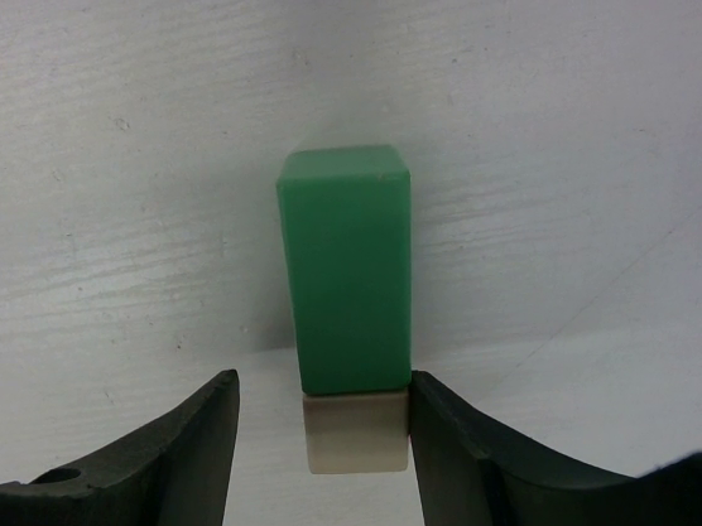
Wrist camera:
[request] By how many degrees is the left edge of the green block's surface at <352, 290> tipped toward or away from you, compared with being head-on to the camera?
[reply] toward by 3°
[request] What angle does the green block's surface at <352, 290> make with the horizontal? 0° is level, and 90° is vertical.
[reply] 1°
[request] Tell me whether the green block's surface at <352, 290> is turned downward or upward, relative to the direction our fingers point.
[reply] up
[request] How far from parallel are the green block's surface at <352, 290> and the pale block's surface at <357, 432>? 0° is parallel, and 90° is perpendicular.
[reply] 1°
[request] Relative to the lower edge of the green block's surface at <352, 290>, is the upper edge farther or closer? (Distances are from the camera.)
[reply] closer
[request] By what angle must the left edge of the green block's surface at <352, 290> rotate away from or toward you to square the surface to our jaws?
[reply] turn it away from me by 1°
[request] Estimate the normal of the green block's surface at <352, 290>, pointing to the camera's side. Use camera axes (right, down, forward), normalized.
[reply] (0.05, 0.37, -0.93)
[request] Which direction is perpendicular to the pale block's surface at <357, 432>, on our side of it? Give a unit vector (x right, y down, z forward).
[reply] (0.05, 0.38, -0.92)
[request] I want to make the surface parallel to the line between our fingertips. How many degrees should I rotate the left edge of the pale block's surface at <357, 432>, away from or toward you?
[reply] turn it away from me by 1°
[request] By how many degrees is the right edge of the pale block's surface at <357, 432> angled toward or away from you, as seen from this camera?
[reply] away by 4°
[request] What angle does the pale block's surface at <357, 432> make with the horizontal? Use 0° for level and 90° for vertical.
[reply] 1°
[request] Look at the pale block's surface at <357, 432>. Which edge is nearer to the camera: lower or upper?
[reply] upper
